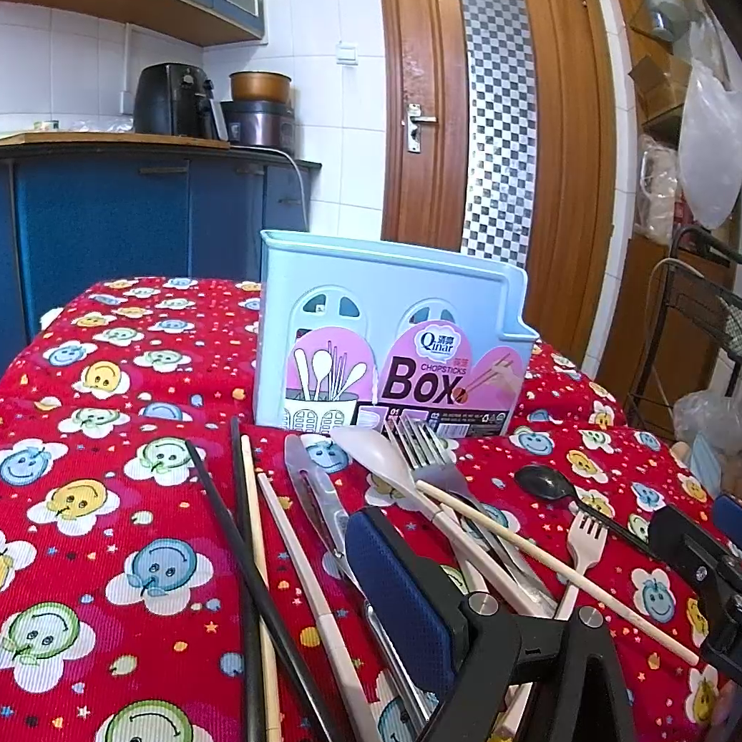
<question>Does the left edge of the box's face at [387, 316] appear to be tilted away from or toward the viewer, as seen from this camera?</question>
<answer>Toward the viewer.</answer>
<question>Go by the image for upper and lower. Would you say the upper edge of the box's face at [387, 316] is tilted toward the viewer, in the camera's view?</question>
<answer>Yes.</answer>
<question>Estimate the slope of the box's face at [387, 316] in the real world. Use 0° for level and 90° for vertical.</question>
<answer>87 deg.</answer>
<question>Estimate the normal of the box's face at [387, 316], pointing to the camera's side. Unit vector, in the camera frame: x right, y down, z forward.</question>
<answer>[0.24, 0.38, -0.89]</answer>
